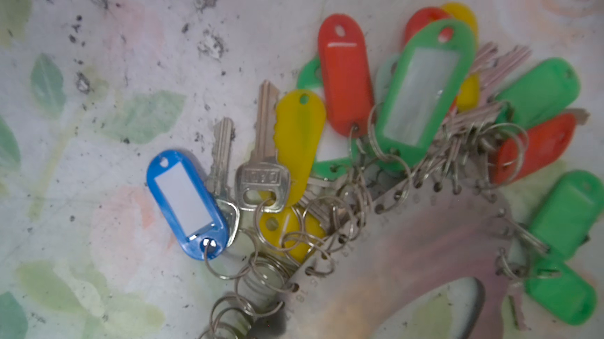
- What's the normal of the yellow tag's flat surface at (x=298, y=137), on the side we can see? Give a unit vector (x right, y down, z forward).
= [0.08, -0.09, -0.99]
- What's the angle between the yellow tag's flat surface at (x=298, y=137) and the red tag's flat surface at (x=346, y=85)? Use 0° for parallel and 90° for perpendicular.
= 9 degrees
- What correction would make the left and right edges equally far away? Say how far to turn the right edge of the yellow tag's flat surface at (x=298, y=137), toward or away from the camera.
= Turn it 4 degrees toward the camera
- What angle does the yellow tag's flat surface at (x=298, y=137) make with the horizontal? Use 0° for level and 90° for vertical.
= 9 degrees
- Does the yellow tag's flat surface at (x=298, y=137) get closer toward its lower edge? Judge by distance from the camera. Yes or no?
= Yes
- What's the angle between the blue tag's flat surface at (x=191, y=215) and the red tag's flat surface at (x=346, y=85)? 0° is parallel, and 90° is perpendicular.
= 2 degrees
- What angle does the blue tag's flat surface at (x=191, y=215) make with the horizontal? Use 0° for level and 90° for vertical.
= 3 degrees
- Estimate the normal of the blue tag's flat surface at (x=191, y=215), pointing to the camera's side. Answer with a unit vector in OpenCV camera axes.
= [0.23, -0.14, -0.96]
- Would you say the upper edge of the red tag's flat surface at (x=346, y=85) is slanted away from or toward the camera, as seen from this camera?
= Away
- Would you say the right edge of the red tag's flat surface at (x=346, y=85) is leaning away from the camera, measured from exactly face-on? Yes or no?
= Yes
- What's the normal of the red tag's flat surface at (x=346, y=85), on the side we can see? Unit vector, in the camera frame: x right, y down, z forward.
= [0.21, -0.16, -0.97]
